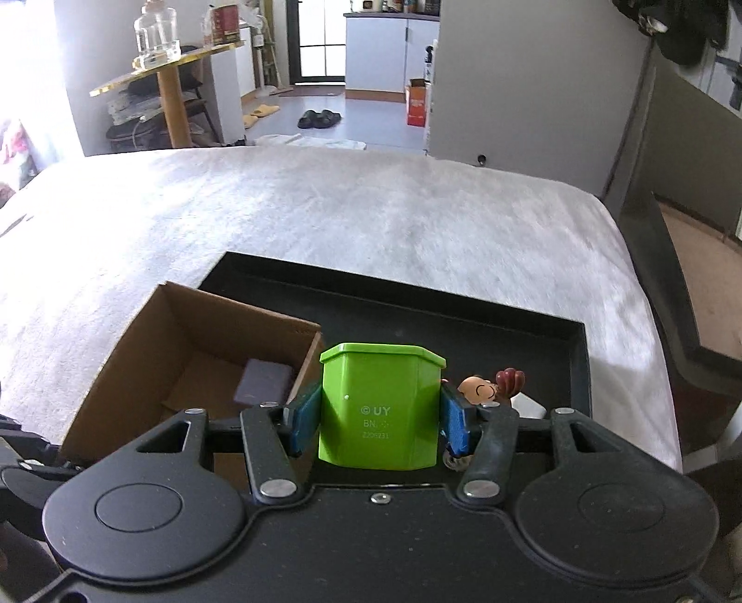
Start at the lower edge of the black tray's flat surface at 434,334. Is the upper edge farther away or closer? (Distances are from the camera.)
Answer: Farther away
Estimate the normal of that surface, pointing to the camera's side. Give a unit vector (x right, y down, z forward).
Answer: x=-0.02, y=-0.63, z=-0.78
